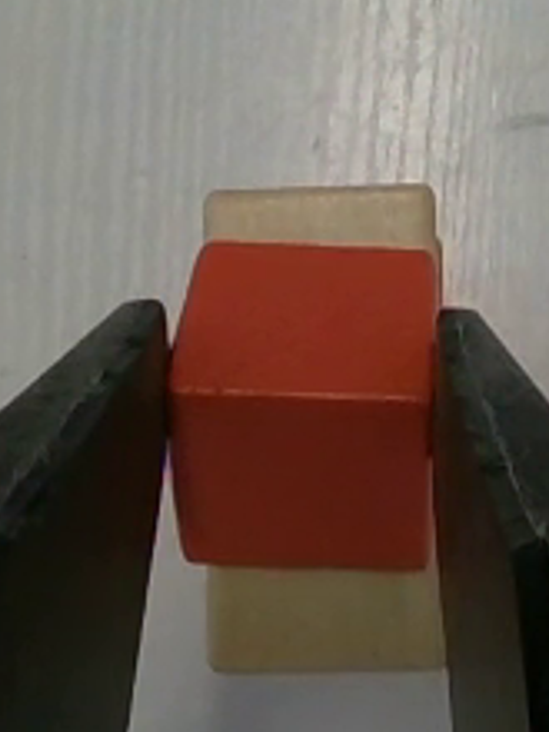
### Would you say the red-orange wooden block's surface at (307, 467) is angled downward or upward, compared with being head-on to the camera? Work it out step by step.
Normal (right, down, forward): (-0.10, 0.54, -0.84)
Result: Downward.

